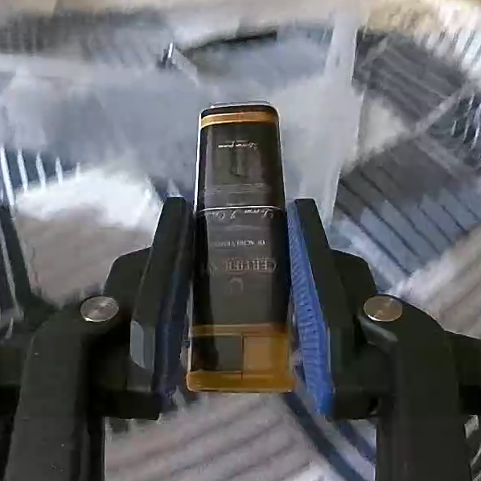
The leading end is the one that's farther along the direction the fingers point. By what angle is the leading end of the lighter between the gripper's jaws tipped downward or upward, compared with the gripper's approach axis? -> Up by 35°.
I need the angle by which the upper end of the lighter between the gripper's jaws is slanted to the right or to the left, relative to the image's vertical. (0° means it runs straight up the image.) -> Left by 1°.
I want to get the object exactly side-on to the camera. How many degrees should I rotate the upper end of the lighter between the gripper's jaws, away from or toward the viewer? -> Turn it toward the viewer by 24°.
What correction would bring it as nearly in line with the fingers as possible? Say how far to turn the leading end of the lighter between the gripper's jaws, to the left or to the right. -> Turn it right by 1°.
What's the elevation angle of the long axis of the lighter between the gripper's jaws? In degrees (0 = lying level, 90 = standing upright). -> 12°.
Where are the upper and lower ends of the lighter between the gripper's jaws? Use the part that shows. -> (237, 104) and (244, 393)
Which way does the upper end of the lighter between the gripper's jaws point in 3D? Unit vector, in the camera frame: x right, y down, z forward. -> (-0.02, -0.92, 0.39)
